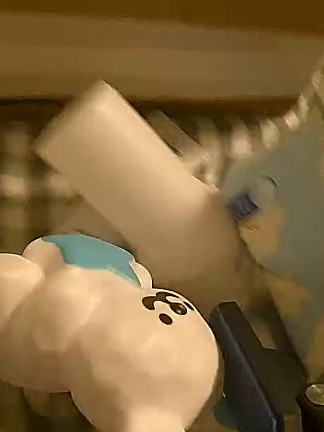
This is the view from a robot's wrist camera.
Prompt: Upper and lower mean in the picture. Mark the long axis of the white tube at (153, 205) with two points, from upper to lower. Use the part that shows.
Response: (65, 108) and (239, 304)

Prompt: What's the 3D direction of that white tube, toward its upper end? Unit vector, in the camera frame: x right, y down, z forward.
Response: (-0.64, -0.72, -0.27)

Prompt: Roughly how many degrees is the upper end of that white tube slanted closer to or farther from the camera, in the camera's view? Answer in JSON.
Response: {"direction": "closer", "degrees": 16}

